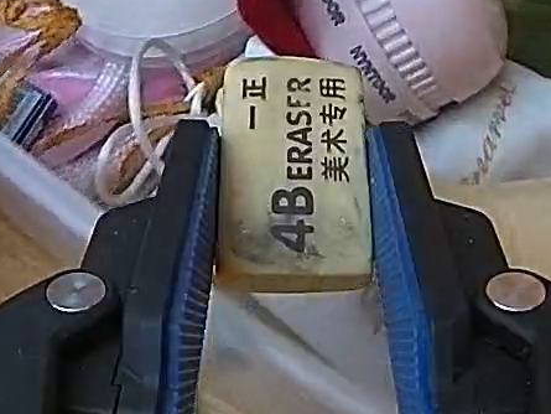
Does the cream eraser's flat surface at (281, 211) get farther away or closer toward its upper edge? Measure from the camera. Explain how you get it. Normal (right, down, forward): (-0.11, -0.31, -0.94)
Result: Farther away
